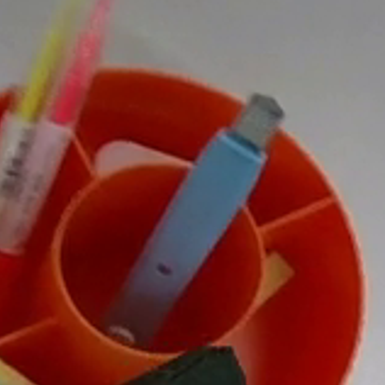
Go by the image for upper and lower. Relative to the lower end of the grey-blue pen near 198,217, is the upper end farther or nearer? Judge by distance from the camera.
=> Nearer
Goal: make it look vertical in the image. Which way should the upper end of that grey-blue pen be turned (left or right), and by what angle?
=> Turn it 32° left
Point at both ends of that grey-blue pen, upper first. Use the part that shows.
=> 272,99 and 122,340
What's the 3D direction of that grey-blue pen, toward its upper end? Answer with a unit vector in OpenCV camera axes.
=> [0.41, -0.71, -0.57]
